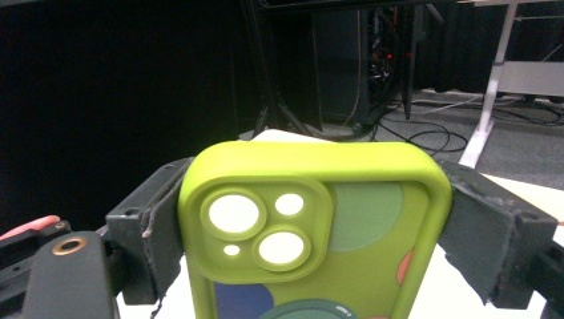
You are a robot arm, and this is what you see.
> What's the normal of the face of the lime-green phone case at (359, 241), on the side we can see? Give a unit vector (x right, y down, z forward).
(0.08, 0.40, -0.91)
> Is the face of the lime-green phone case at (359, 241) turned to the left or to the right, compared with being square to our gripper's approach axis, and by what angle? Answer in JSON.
{"direction": "right", "degrees": 4}
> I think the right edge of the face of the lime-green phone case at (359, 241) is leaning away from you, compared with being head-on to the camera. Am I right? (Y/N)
Y
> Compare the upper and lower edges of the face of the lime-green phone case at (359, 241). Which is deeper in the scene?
lower
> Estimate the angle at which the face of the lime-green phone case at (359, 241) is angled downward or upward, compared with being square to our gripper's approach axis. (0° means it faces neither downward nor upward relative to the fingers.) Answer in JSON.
{"direction": "down", "degrees": 6}
